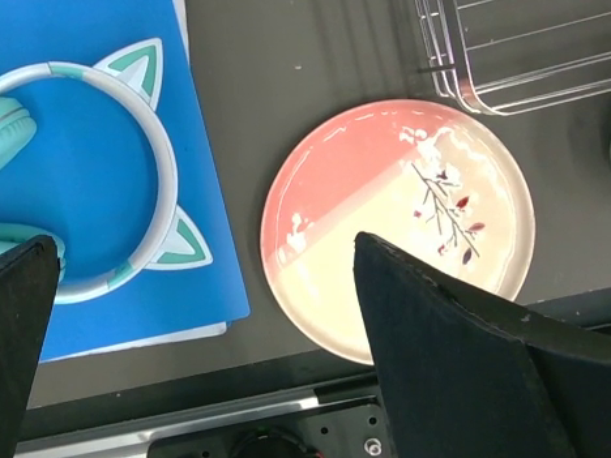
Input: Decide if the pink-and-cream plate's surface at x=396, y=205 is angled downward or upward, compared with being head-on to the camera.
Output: Downward
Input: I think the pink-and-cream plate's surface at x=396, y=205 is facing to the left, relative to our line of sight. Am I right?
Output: No
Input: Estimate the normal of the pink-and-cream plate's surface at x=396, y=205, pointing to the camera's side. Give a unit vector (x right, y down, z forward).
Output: (0.17, 0.21, -0.96)
